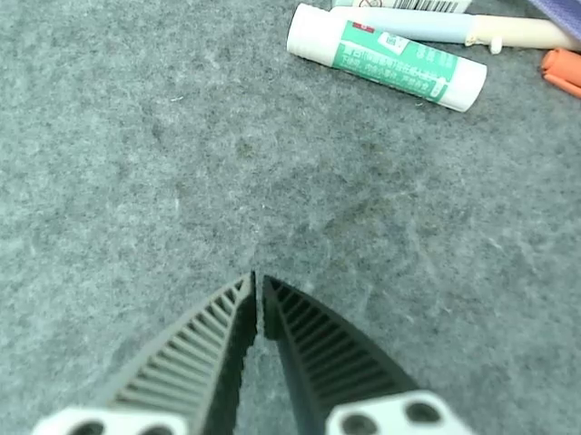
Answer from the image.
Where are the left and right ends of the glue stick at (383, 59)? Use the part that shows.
(291, 25) and (479, 93)

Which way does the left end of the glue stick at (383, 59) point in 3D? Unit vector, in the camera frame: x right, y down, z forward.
[-0.93, -0.36, 0.04]

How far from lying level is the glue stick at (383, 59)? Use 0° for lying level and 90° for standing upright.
0°

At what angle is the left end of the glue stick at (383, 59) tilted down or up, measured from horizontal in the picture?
20° up

